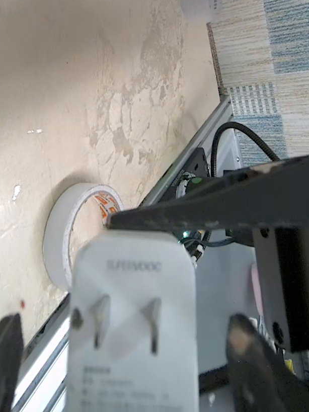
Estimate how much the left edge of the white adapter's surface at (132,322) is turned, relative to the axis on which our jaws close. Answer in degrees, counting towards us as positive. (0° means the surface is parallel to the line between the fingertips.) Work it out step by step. Normal (right, down, forward): (0.00, -0.04, -1.00)
Line between the fingertips: (1.00, -0.02, 0.09)
Result: -5
